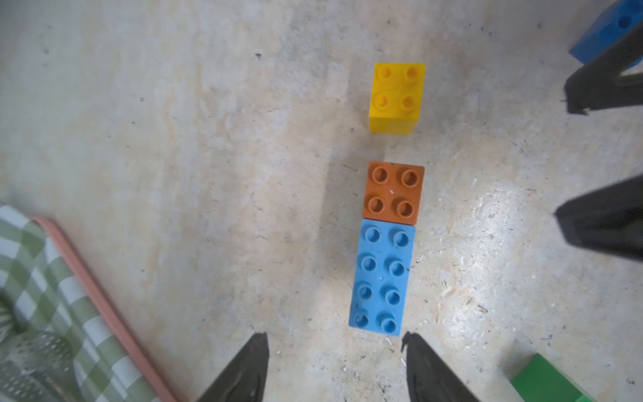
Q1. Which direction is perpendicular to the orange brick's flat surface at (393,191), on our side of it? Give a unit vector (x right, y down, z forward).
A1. x=-0.19, y=0.04, z=-0.98

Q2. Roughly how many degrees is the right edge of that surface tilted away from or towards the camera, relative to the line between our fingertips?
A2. 9° towards

